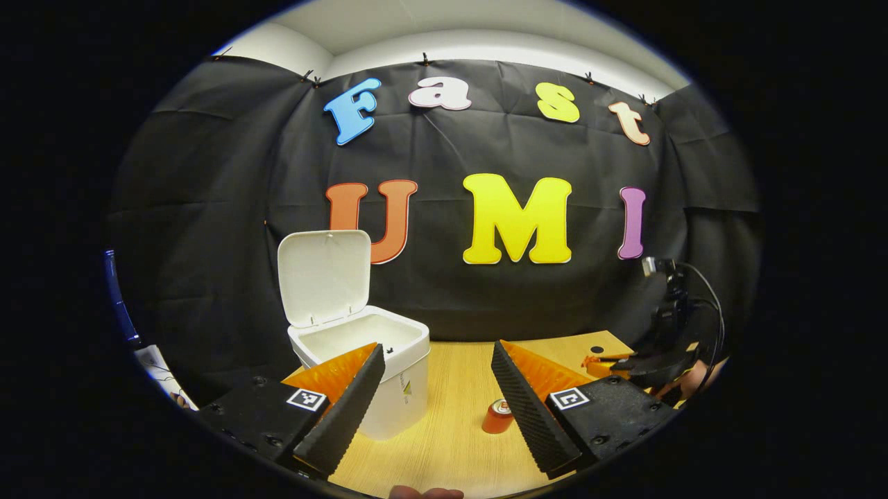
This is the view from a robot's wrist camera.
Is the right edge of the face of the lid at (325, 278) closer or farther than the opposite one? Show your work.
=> Normal (right, down, forward): (0.85, 0.17, -0.50)
Result: Farther
